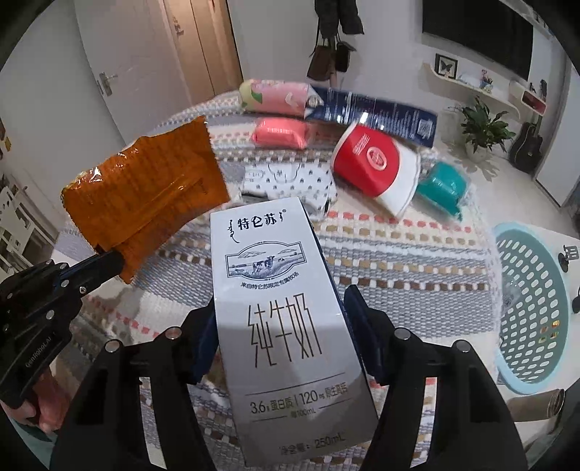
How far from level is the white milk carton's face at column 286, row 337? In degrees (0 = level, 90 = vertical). 5°.
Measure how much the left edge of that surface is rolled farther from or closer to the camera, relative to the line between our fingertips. 3° farther.
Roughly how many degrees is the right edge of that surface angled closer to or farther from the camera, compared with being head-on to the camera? 3° closer.
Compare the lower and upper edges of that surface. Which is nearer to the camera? Lower.
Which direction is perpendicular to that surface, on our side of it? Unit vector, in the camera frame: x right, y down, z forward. x=-0.04, y=-0.59, z=-0.81
